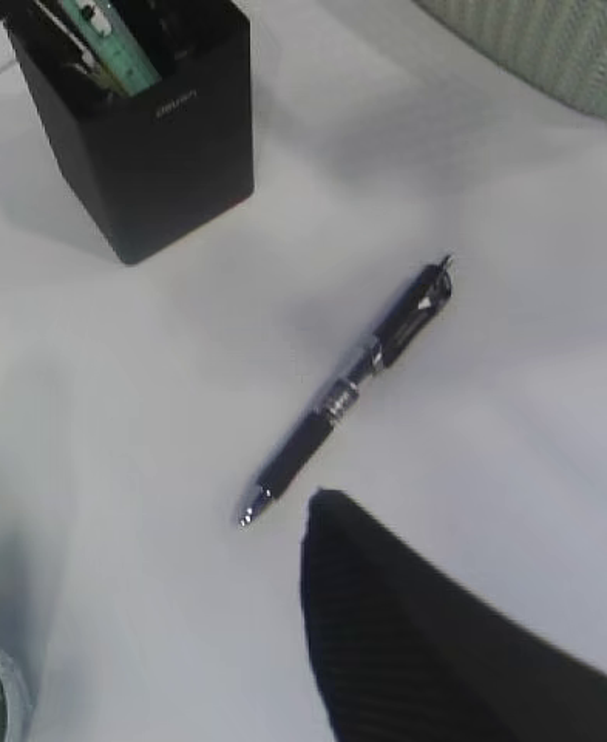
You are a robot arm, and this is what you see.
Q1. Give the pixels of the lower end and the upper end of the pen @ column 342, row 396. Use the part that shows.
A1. column 238, row 523 and column 455, row 260

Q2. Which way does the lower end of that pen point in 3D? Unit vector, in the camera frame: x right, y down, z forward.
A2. [-0.60, 0.73, -0.34]

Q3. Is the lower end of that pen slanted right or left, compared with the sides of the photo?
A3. left

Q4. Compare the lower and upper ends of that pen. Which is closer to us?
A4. the lower end

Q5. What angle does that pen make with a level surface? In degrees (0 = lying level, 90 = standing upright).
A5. 0 degrees

